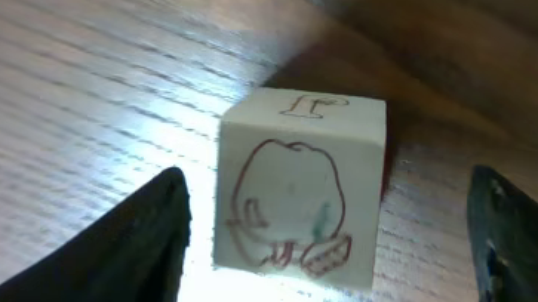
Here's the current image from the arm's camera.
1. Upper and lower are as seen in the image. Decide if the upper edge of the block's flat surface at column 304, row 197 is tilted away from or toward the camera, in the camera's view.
toward
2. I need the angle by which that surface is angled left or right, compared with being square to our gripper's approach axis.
left by 7°
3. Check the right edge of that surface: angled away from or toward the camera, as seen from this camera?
toward
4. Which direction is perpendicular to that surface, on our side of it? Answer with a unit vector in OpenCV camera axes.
[-0.22, 0.29, -0.93]
